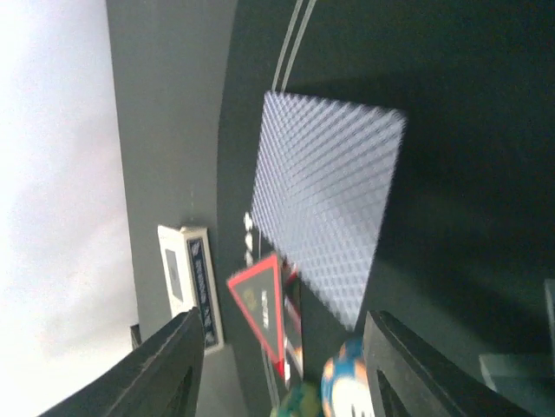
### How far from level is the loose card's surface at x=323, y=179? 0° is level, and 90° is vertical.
0°.

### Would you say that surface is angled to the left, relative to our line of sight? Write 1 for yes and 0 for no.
1

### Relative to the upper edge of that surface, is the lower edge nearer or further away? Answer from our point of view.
Further away.

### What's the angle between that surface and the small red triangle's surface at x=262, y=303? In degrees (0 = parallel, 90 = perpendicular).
1°.

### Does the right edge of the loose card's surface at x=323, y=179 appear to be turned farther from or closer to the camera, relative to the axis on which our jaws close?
Closer.

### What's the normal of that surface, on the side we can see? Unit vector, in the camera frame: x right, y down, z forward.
x=-0.82, y=0.15, z=-0.55

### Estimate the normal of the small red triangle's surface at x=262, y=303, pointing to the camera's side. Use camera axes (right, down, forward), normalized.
x=-0.82, y=0.16, z=-0.55

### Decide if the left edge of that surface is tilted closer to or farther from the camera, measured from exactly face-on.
Farther.

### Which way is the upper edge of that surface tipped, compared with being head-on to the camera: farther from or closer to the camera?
Closer.

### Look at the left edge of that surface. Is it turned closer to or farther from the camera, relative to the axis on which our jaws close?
Farther.

